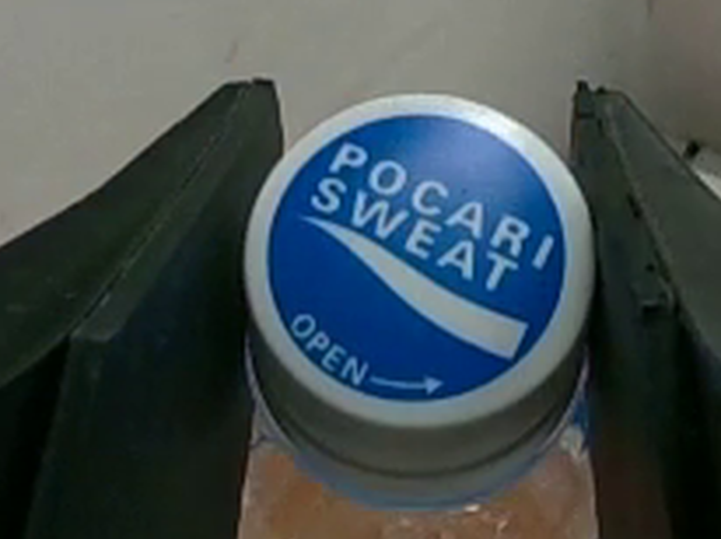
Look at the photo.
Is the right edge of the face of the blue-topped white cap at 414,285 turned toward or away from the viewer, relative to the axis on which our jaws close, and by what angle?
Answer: 3° away
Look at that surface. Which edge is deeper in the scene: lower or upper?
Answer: upper
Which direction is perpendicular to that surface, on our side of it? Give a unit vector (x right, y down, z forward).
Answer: (-0.02, -0.36, -0.93)
